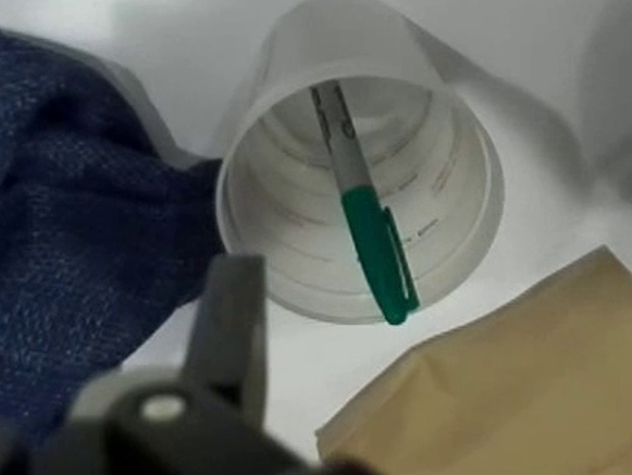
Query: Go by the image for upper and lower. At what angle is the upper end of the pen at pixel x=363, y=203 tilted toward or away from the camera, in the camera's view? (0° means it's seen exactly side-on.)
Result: away from the camera by 25°
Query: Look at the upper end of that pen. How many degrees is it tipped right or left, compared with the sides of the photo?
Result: left by 19°
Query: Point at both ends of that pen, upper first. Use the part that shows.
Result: x=321, y=84 and x=404, y=322
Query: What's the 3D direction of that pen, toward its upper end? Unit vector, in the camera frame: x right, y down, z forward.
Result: x=-0.28, y=-0.87, z=0.40
